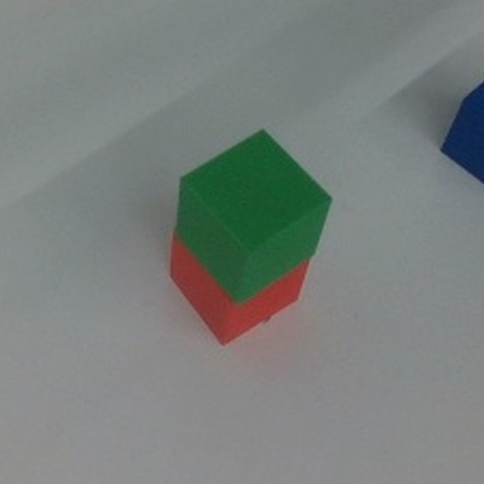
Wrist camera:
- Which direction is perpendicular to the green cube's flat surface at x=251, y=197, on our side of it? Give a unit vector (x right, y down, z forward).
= x=0.14, y=-0.44, z=-0.89
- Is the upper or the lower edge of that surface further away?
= upper
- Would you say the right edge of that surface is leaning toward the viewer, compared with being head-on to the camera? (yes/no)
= no
